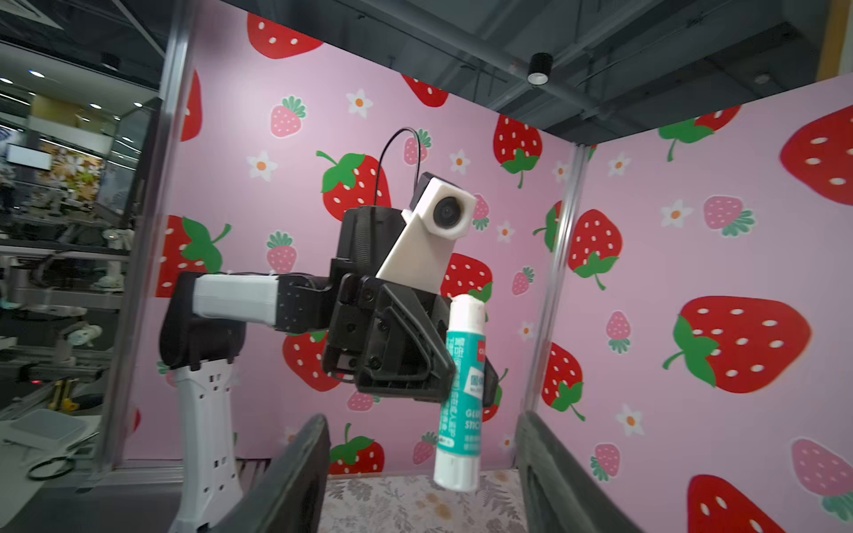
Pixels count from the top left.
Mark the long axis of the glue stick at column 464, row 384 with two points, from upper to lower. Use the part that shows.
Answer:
column 471, row 295 and column 456, row 491
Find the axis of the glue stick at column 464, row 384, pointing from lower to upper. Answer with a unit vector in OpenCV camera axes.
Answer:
(0.13, -0.95, 0.29)
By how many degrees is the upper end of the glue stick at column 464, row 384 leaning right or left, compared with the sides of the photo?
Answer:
right by 5 degrees
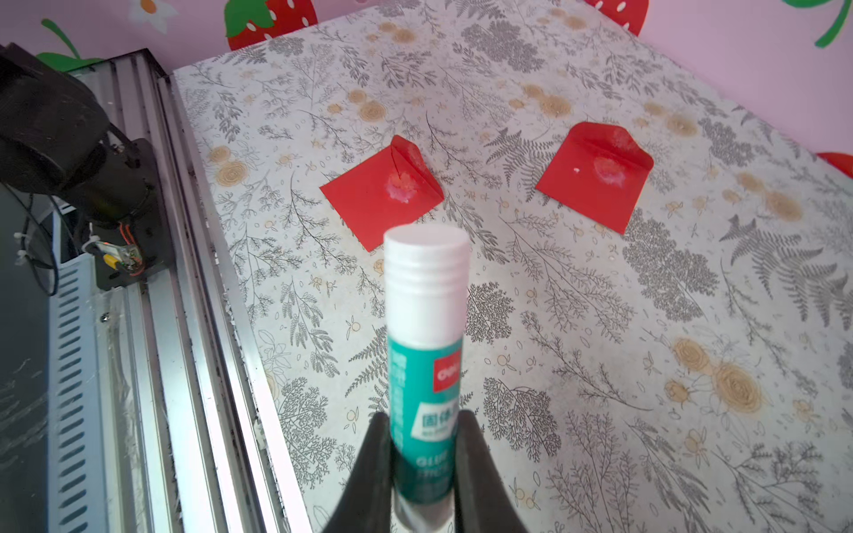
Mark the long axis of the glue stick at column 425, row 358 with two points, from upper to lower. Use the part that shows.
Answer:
column 425, row 224 and column 425, row 530
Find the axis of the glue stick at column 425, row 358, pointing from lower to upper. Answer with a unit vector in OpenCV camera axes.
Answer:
(0.00, -0.96, -0.27)
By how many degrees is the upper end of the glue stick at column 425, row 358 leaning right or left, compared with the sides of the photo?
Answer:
0 degrees
